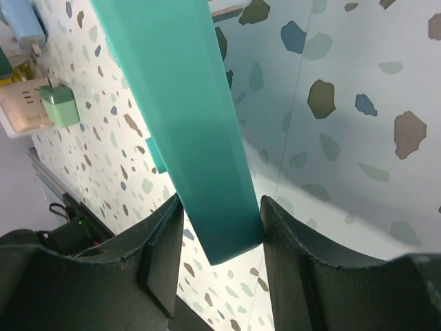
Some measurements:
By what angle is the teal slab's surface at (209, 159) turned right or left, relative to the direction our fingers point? 12 degrees right
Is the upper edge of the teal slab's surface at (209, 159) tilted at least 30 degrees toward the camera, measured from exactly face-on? no
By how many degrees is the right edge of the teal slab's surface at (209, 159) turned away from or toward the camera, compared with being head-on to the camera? 7 degrees away
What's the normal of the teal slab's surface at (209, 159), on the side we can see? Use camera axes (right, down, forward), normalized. [0.15, 0.30, -0.94]
